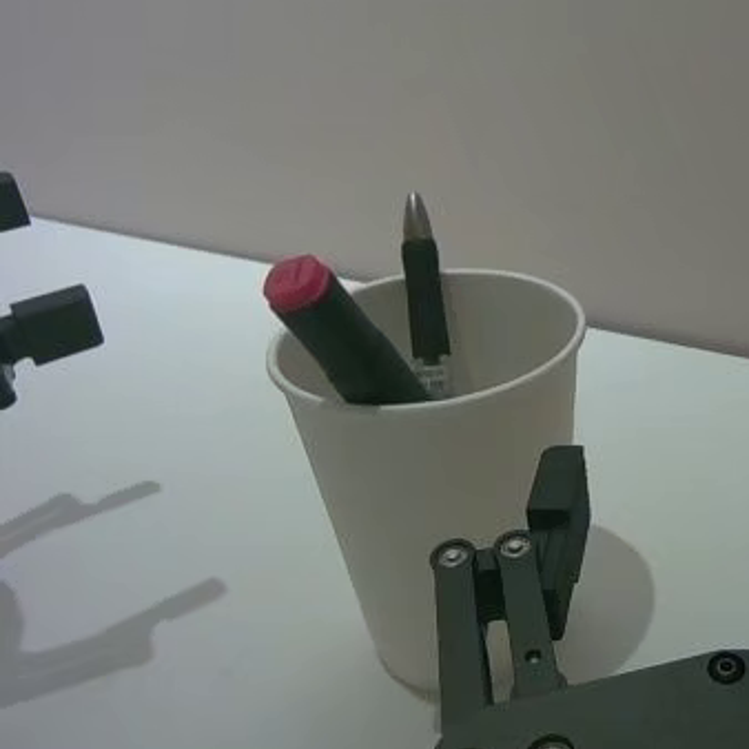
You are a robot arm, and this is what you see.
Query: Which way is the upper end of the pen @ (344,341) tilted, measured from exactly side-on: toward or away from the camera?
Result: Toward.
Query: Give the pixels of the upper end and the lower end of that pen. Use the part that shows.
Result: (277,264) and (408,414)
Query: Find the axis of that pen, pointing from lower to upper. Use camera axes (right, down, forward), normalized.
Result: x=-0.49, y=-0.60, z=-0.63
